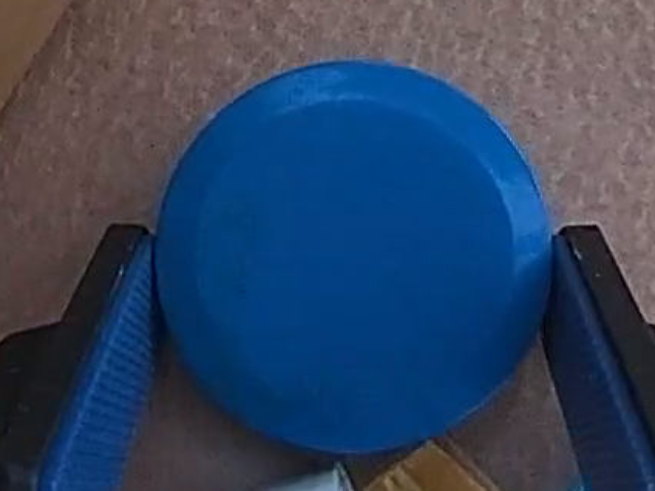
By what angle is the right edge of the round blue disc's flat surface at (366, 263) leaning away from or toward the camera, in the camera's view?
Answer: 0 deg
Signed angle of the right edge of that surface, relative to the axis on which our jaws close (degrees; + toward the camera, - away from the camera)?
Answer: 1
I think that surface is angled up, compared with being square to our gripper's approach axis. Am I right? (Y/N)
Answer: Y
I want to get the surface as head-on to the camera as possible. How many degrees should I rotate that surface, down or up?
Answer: Turn it up by 7 deg
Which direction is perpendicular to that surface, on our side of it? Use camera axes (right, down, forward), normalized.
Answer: x=-0.03, y=0.11, z=-0.99
